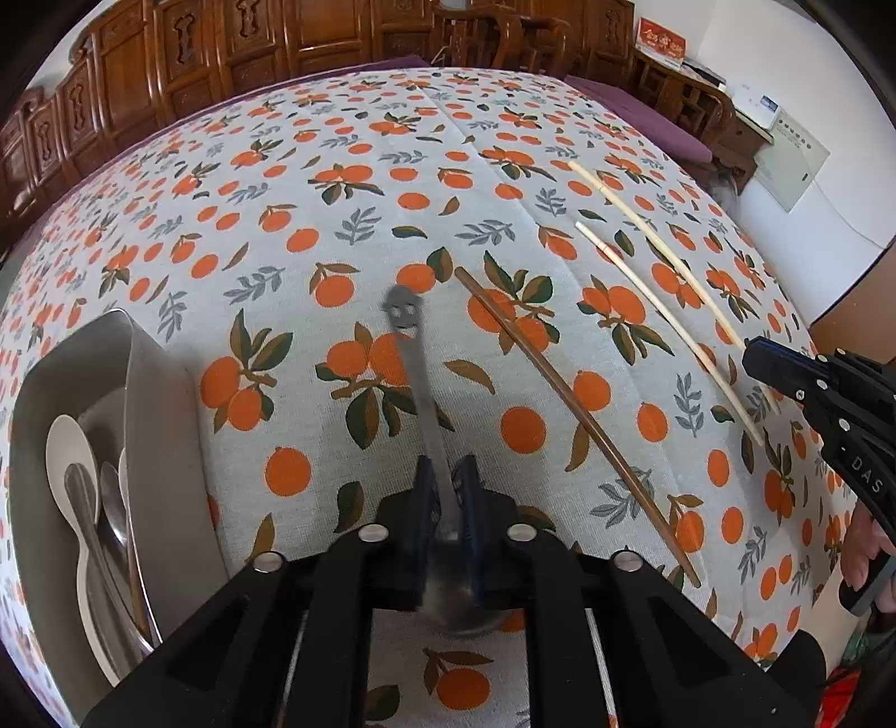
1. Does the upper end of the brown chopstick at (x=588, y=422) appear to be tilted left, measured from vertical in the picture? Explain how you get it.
Ends: upper (x=456, y=267); lower (x=700, y=586)
Result: Yes
